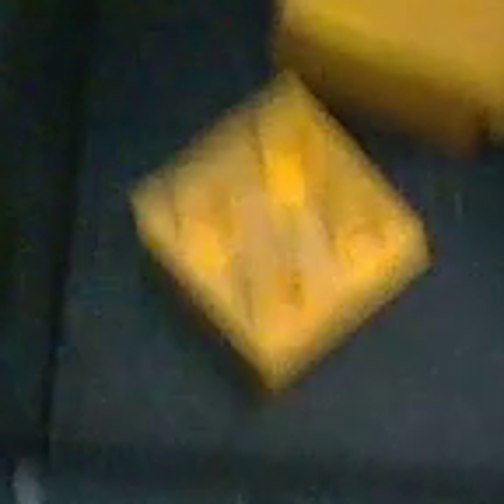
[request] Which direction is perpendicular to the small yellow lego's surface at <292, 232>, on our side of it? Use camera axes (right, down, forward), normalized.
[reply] x=0.09, y=-0.21, z=-0.97
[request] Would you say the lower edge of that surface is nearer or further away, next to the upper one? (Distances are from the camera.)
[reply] Nearer
